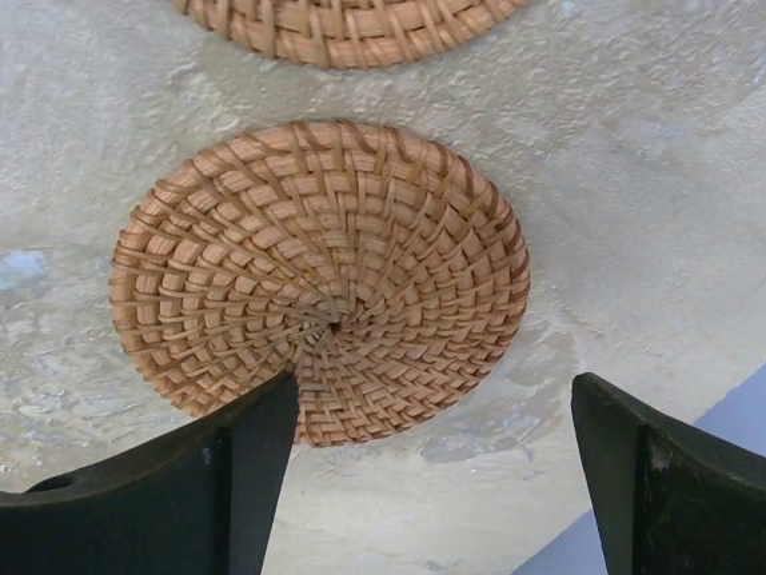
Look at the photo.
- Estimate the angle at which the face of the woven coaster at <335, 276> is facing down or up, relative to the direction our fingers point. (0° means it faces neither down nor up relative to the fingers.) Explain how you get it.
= Normal (right, down, forward): (0.12, 0.58, -0.81)
Fingers: (0.06, -0.73, 0.68)
Result: Up by 11 deg.
